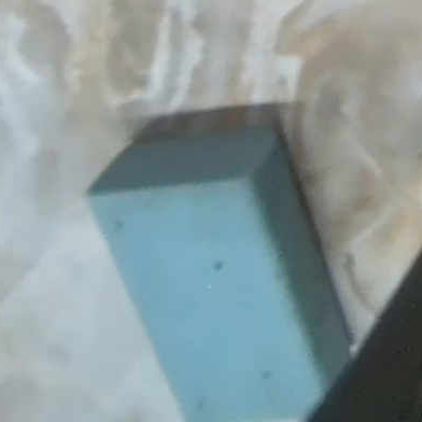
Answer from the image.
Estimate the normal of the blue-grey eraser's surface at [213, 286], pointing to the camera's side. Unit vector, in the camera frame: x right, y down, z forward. (-0.40, 0.68, -0.61)
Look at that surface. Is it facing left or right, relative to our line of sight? left
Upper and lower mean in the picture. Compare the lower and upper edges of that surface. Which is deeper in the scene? lower
